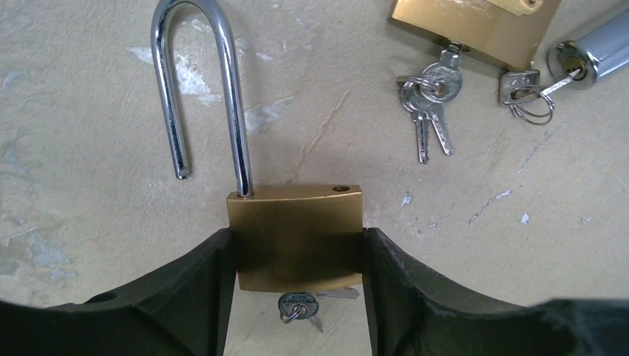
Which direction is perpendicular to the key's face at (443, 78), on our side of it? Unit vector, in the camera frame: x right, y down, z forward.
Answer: x=-0.09, y=0.37, z=-0.92
